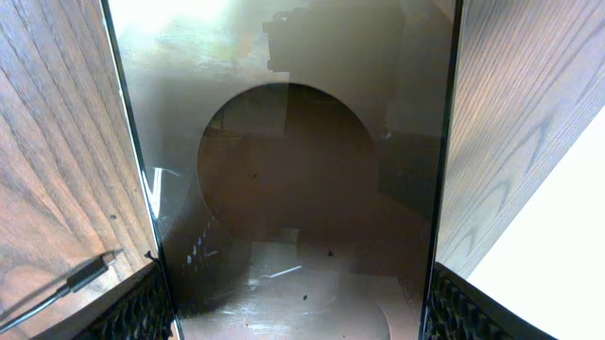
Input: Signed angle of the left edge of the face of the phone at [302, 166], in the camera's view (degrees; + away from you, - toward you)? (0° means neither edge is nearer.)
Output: 4
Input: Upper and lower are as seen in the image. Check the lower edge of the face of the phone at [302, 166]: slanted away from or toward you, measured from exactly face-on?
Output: away
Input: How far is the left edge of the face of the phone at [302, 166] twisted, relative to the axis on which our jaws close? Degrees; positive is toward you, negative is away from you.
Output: -3
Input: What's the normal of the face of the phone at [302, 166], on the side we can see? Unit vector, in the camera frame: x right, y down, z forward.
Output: [-0.06, 0.27, -0.96]
